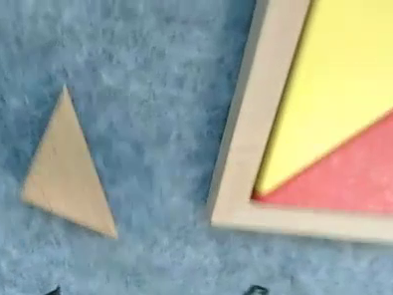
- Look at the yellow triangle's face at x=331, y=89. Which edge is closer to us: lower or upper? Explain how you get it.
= Normal (right, down, forward): x=0.16, y=0.33, z=-0.93
Result: The upper edge.
